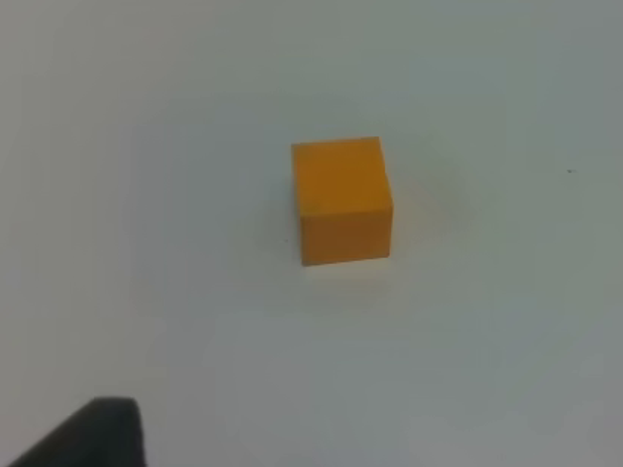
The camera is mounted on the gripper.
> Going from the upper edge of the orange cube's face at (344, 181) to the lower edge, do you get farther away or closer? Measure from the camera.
closer
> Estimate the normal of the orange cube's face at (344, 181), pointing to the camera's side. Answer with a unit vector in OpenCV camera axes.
(-0.06, -0.52, -0.85)
